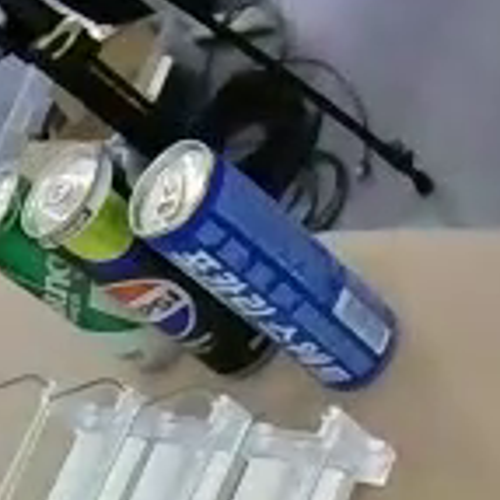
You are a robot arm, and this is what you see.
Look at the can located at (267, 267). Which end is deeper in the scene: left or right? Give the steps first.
Ends: right (382, 369); left (148, 170)
Axis, left to right (right, down, forward): [0.68, 0.55, 0.49]
Result: right
